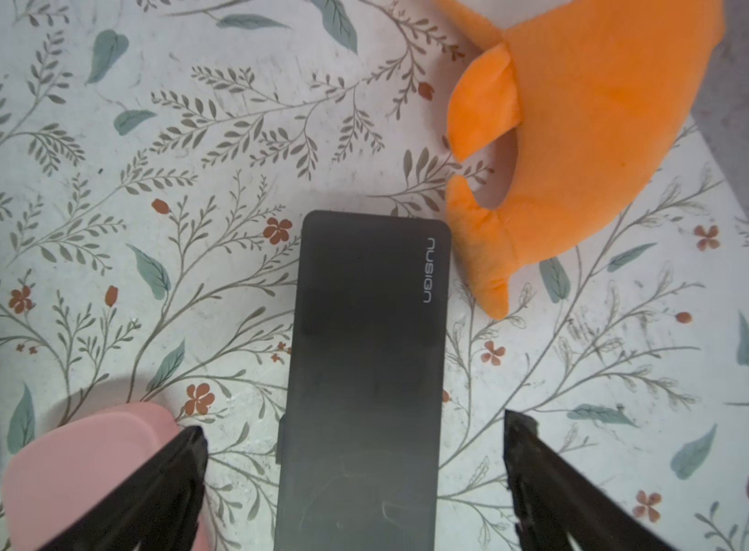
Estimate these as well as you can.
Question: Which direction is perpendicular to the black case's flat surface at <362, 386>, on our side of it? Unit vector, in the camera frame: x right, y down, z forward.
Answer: (0.06, -0.04, -1.00)

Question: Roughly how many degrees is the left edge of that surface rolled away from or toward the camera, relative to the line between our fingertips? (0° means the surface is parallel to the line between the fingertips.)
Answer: 0 degrees

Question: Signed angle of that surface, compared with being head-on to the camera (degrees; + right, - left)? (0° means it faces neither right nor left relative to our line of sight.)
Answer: 1

